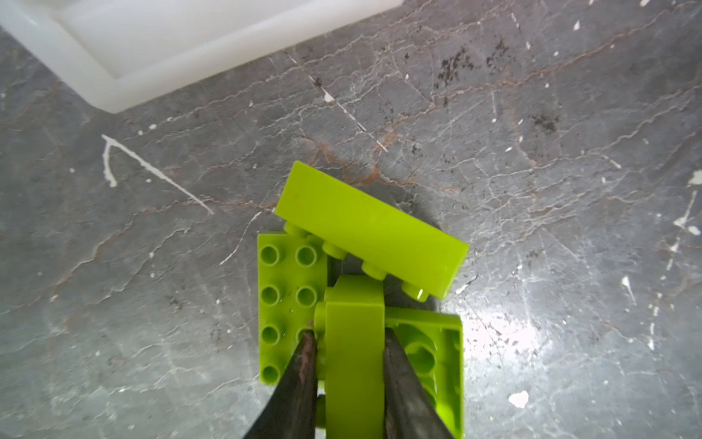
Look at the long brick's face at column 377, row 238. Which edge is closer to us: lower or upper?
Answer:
Upper
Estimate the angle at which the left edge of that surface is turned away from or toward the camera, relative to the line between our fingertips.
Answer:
Away by 7°
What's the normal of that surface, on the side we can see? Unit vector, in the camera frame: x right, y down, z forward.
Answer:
[-0.11, 0.07, -0.99]
